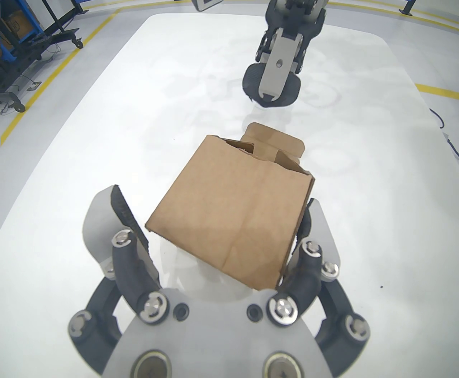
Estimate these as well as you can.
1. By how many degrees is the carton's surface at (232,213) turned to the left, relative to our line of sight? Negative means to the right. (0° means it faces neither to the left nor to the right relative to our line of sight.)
-4
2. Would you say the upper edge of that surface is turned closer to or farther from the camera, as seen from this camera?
farther
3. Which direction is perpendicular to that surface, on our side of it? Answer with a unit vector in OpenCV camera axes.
[0.04, -0.46, -0.88]
